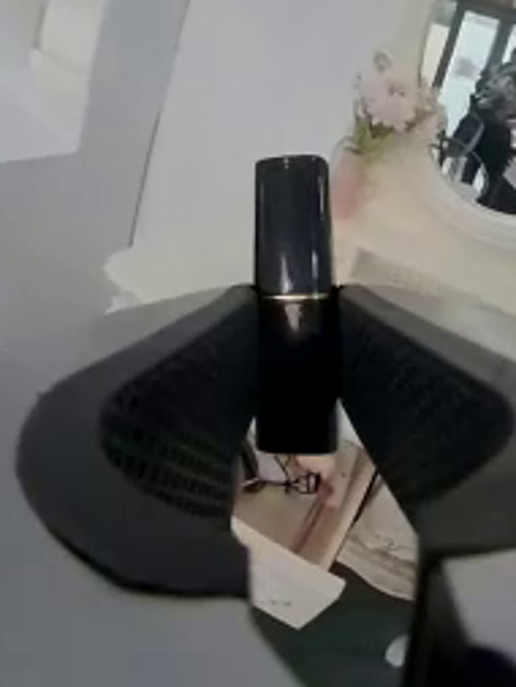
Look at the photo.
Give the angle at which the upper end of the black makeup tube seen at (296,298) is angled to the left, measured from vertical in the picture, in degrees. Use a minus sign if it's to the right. 2
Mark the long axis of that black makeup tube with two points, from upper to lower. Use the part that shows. (291,156) and (302,453)
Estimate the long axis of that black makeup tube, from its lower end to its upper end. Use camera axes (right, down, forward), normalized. (-0.03, -0.99, -0.16)
